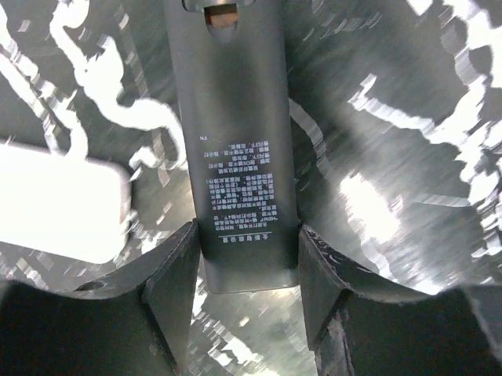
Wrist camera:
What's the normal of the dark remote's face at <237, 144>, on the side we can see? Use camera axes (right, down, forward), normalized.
(-0.03, 0.23, -0.97)
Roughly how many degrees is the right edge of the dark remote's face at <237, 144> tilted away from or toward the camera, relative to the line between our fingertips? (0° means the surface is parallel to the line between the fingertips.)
2° toward the camera.
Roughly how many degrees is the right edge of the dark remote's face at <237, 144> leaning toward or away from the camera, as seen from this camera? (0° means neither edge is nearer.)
4° toward the camera.
